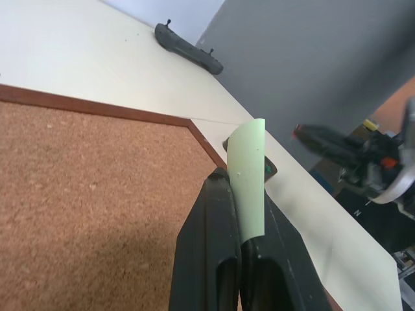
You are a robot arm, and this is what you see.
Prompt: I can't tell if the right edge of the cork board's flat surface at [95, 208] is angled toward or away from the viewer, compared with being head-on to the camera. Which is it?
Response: away

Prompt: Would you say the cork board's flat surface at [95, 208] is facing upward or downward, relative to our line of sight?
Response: up

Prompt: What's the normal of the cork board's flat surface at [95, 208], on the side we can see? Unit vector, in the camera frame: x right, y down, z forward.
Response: (0.58, -0.70, -0.42)

